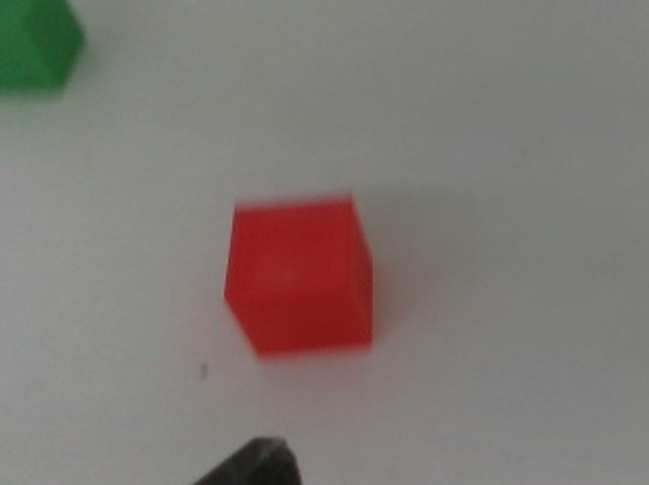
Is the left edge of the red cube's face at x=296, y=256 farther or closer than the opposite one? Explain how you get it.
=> Normal (right, down, forward): [-0.20, -0.63, -0.76]
Result: farther
